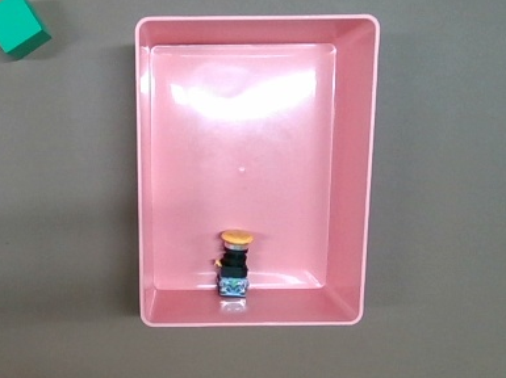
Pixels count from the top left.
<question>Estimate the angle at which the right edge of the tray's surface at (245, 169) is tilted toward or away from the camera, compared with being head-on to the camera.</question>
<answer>Away from the camera by 7°</answer>
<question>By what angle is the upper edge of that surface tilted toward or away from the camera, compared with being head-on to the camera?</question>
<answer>Toward the camera by 6°</answer>
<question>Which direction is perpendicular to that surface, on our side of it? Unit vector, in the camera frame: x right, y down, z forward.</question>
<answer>x=0.14, y=0.13, z=-0.98</answer>
